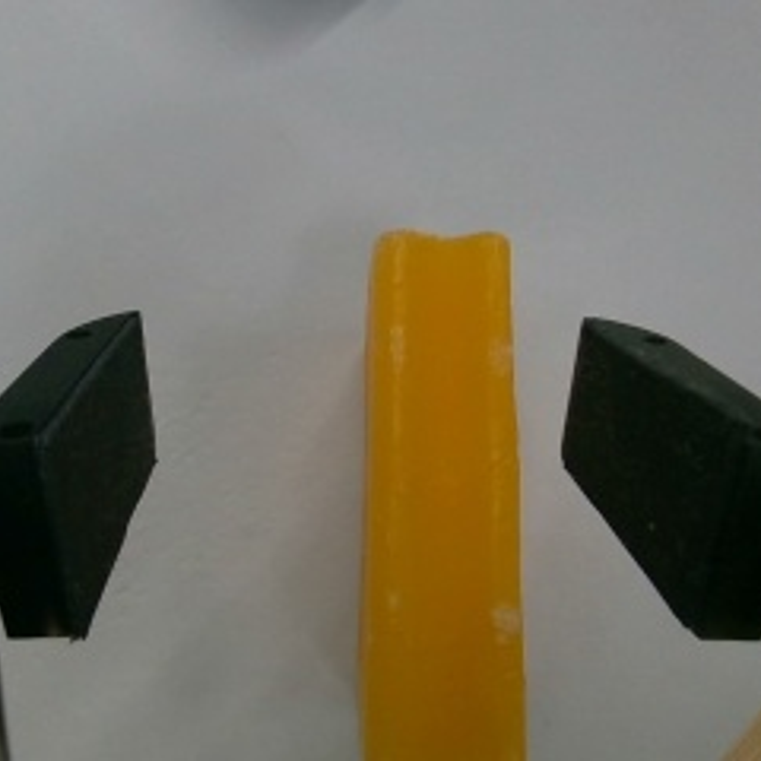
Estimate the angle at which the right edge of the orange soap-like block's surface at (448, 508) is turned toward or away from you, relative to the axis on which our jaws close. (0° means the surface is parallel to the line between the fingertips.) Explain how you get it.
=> Normal (right, down, forward): [0.06, -0.29, -0.96]
Line between the fingertips: [1.00, 0.00, 0.10]
Result: toward me by 2°
